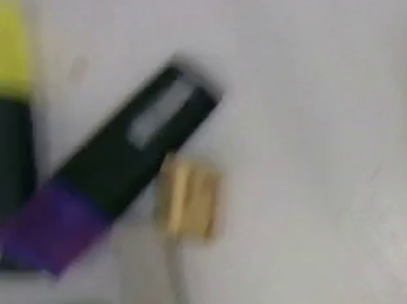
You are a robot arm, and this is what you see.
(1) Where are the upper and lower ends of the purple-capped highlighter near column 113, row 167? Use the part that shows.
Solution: column 197, row 72 and column 24, row 267
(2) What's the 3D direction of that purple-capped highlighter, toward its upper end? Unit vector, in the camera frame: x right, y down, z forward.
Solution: [0.63, -0.76, 0.19]
